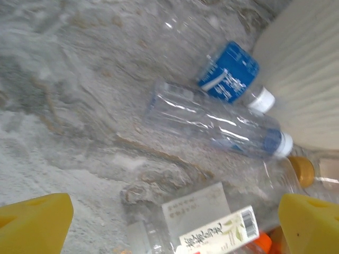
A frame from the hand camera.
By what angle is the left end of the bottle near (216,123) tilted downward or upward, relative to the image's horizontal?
up by 18 deg
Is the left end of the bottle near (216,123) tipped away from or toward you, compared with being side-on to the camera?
toward
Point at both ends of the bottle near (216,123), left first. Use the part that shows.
(149,102) and (292,147)
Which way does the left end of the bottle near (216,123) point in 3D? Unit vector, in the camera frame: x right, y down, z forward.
(-0.94, -0.28, -0.17)
